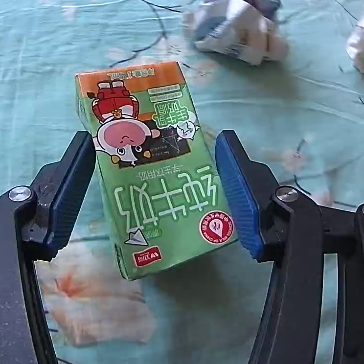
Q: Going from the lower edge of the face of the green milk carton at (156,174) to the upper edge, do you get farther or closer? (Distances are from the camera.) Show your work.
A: Normal (right, down, forward): x=0.20, y=-0.25, z=-0.95
Result: farther
